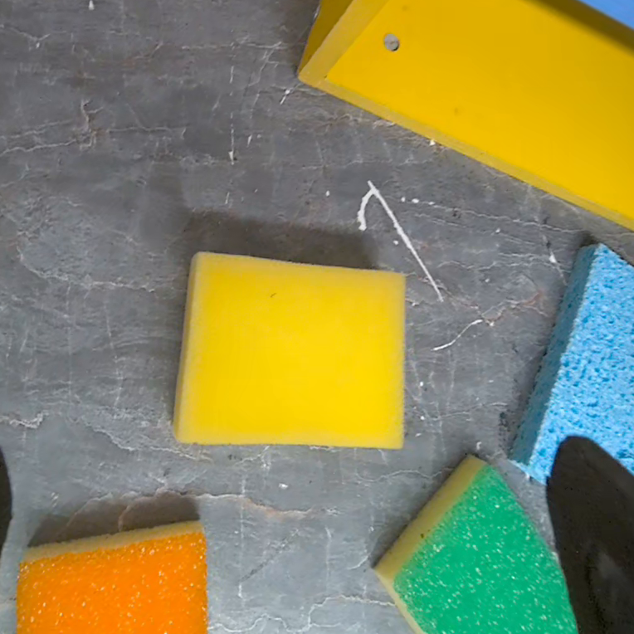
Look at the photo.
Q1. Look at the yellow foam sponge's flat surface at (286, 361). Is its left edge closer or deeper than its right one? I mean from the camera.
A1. Closer

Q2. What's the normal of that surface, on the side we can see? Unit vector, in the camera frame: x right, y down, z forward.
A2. (0.33, 0.00, -0.94)

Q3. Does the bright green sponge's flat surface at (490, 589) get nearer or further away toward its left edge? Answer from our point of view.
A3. Nearer

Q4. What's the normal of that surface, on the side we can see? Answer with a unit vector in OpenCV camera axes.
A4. (0.33, -0.03, -0.94)

